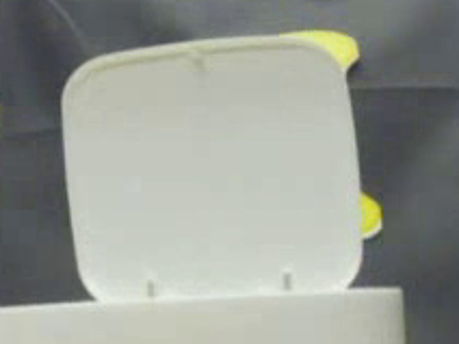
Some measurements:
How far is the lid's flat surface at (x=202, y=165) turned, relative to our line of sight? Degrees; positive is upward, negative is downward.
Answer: 3
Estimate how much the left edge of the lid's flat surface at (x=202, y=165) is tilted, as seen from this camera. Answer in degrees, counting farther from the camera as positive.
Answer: 10
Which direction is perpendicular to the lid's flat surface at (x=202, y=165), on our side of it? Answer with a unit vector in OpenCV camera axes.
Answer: x=-0.14, y=-0.04, z=-0.99
